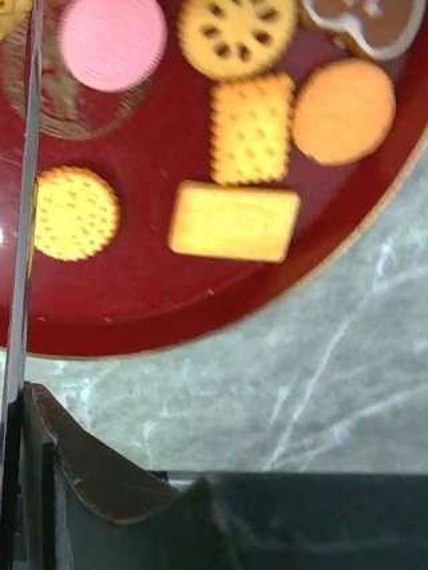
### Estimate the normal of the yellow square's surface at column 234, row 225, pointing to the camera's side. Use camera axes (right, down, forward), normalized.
[0.16, 0.41, -0.90]

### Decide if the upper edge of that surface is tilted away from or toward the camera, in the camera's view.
toward

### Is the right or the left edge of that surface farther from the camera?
right

